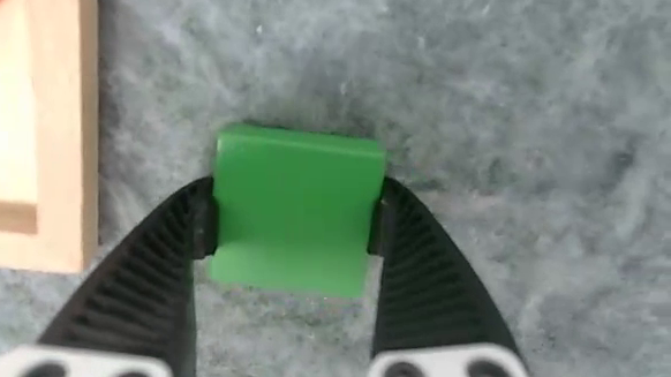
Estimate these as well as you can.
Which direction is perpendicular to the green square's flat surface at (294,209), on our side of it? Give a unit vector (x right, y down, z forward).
x=0.02, y=0.44, z=-0.90

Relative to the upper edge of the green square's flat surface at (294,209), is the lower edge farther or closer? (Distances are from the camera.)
farther

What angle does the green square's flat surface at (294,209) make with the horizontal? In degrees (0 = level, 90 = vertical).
3 degrees

